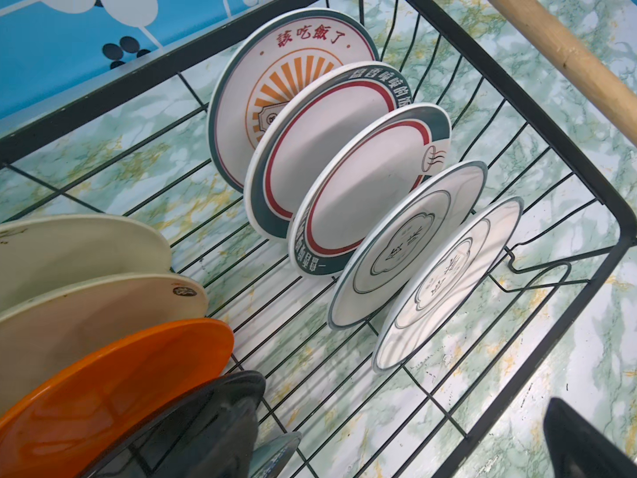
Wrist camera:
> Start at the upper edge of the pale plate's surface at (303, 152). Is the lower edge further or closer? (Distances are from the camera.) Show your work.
Normal (right, down, forward): [0.64, 0.62, -0.46]
Result: further
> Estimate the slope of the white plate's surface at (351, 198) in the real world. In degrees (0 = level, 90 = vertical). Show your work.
Normal (right, down, forward): [0.64, 0.58, -0.50]
Up: [-0.14, -0.30, -0.94]
Result: 78 degrees
